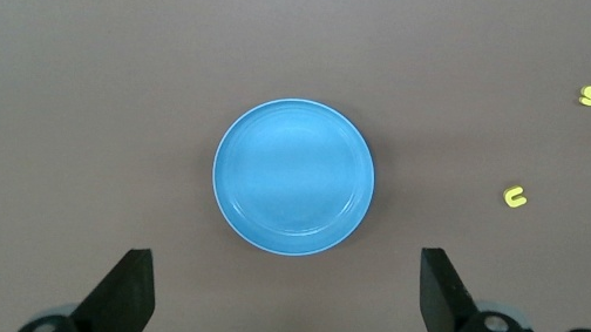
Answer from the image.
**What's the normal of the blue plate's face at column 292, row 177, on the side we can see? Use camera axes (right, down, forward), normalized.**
[-0.08, 0.26, -0.96]

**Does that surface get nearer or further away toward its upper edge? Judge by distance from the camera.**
nearer

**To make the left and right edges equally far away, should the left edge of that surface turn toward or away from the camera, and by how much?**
turn it toward the camera by 5 deg

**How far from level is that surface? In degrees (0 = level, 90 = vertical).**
1 deg

